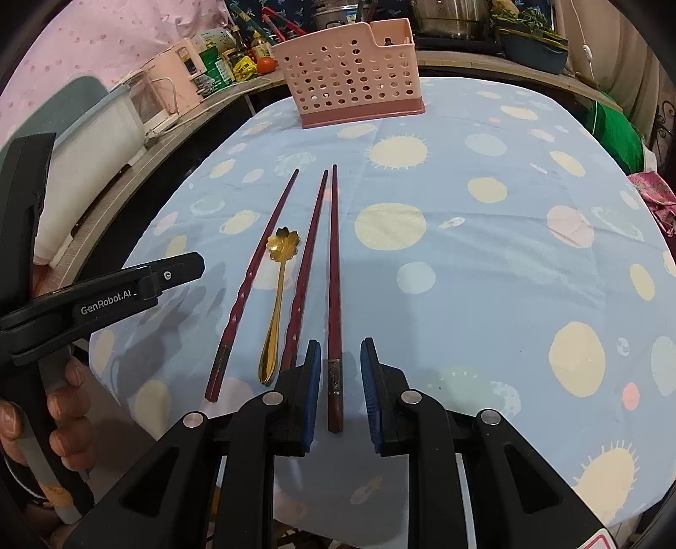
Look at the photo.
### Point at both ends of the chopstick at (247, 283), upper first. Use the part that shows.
(297, 169) and (209, 401)

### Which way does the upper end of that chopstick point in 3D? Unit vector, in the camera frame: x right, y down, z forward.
(0.17, -0.83, 0.54)

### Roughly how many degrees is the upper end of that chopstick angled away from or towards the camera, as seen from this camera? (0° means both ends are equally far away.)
Away from the camera by 32 degrees

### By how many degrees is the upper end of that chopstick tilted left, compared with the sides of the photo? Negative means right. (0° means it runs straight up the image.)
-21

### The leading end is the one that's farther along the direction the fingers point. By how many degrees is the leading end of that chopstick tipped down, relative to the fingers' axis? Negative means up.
-44

